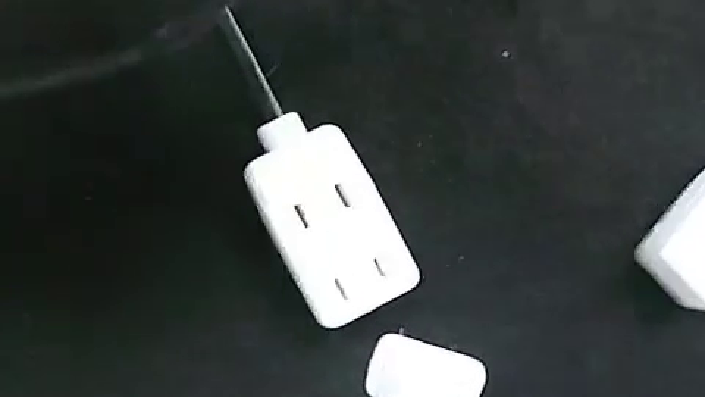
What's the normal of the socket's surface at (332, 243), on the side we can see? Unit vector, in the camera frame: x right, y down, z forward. x=0.15, y=0.03, z=-0.99
